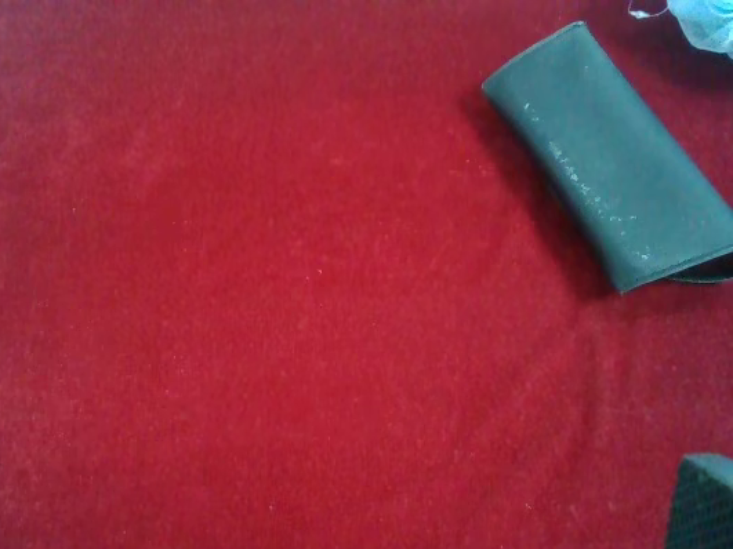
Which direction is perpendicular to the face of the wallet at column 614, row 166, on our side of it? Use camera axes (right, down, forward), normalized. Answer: x=-0.16, y=-0.53, z=-0.83
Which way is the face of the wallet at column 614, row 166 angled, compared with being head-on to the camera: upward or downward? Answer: up
